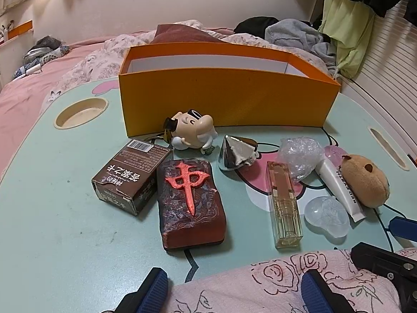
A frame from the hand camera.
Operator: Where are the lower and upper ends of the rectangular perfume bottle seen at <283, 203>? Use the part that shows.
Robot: <289, 246> and <276, 160>
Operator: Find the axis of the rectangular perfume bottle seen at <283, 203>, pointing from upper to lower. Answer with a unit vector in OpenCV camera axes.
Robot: x=-0.07, y=0.68, z=-0.73
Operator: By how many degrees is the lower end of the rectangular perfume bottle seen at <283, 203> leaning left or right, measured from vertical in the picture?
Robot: Right by 9 degrees
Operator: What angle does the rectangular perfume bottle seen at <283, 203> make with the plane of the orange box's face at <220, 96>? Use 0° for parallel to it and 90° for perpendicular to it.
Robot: 74 degrees
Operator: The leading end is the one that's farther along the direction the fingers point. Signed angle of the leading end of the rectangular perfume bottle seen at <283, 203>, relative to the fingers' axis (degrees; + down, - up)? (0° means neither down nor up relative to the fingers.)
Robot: -43
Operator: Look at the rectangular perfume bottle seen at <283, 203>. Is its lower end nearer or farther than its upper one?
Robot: Nearer
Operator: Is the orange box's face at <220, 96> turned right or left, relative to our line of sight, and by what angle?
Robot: Right by 16 degrees
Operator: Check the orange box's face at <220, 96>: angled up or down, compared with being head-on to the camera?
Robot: Down
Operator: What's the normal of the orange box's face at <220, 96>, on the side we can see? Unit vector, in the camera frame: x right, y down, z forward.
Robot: x=0.21, y=0.66, z=-0.72
